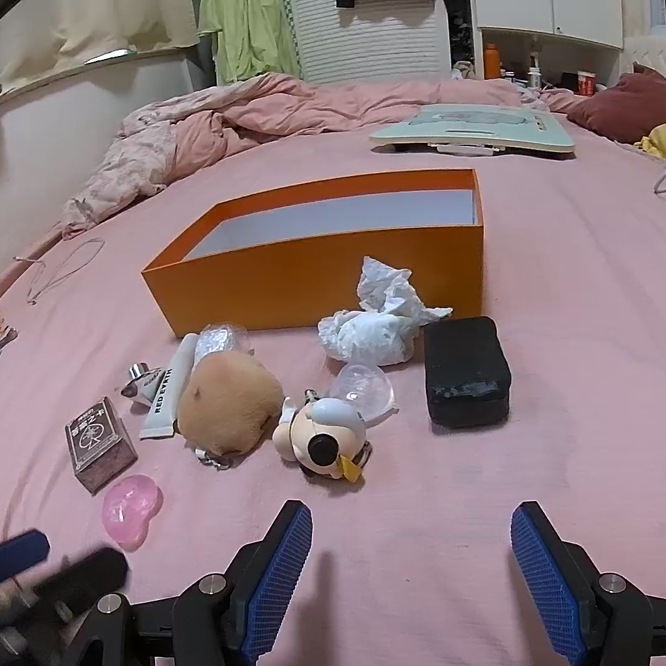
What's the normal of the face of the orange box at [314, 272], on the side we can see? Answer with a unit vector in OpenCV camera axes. (-0.25, 0.64, -0.73)
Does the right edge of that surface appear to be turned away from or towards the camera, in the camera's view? towards
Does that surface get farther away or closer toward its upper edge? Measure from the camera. closer
